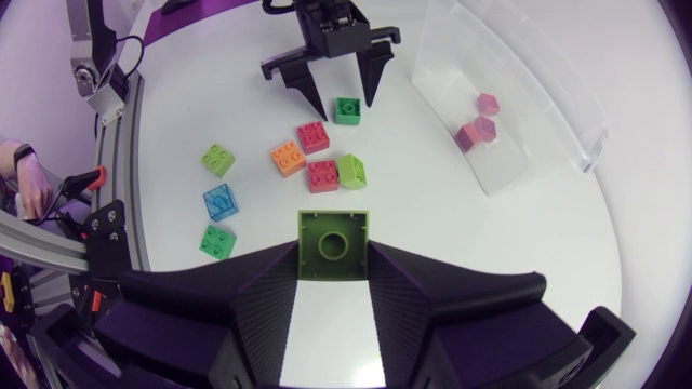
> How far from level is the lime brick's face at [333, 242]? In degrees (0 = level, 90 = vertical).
12 deg
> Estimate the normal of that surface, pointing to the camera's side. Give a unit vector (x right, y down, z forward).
x=0.04, y=-0.13, z=-0.99
